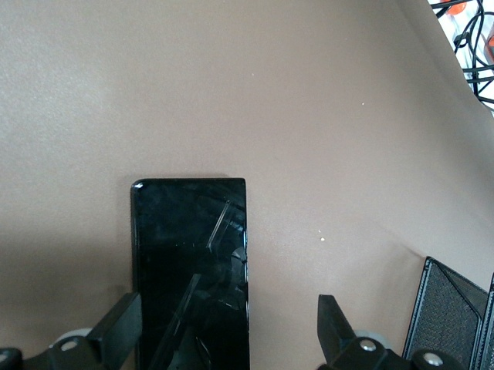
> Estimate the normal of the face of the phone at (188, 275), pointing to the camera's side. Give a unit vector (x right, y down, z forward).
[0.49, 0.01, -0.87]
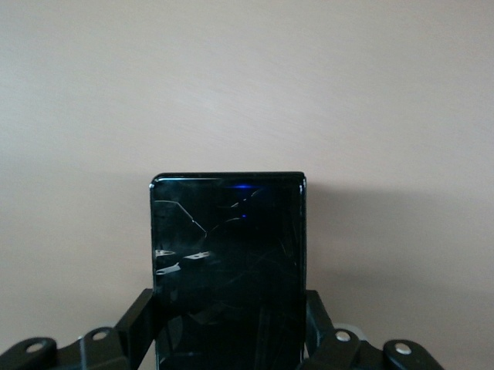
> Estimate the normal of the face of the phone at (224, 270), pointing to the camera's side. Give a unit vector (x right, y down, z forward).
[-0.07, 0.01, -1.00]
